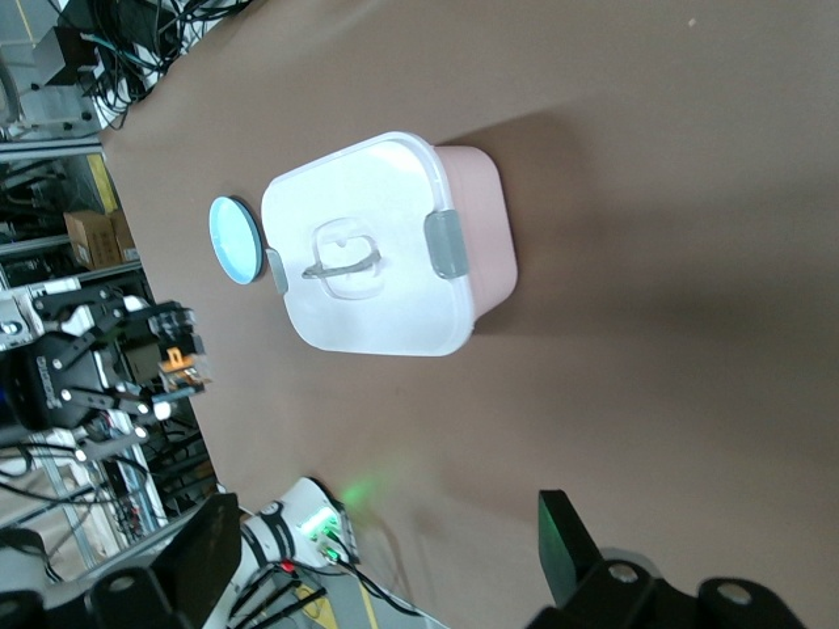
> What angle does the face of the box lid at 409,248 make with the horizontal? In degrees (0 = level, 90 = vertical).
1°
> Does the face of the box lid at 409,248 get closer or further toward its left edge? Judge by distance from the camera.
further
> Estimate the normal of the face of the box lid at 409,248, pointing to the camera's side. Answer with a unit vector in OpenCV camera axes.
(-0.67, 0.30, -0.68)
